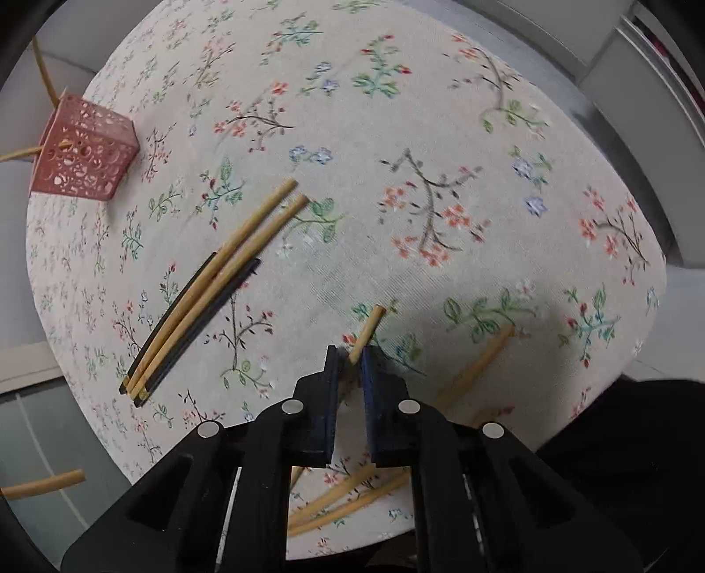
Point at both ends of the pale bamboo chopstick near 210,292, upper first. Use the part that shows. 306,196 and 130,398
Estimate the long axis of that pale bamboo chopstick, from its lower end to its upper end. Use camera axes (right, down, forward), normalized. x=0.76, y=-0.62, z=-0.19
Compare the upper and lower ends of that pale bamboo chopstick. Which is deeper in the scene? the lower end
